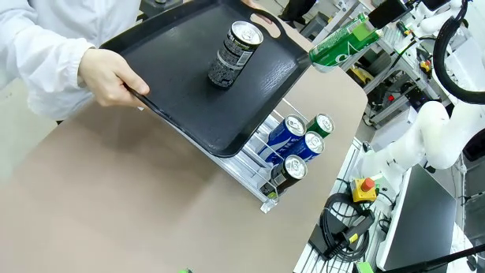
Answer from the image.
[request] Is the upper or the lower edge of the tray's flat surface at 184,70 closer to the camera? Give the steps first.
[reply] Normal (right, down, forward): [0.42, -0.46, -0.78]
Result: Lower
